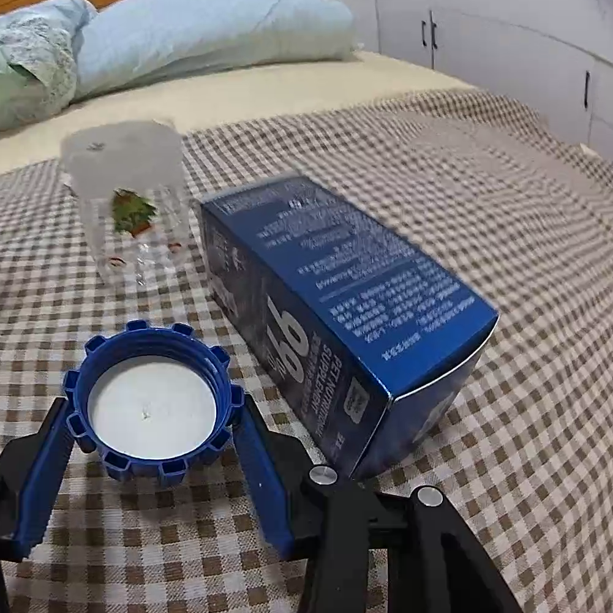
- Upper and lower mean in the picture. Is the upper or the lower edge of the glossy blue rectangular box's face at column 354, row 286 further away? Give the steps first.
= Normal (right, down, forward): x=0.07, y=-0.73, z=-0.67
Result: upper
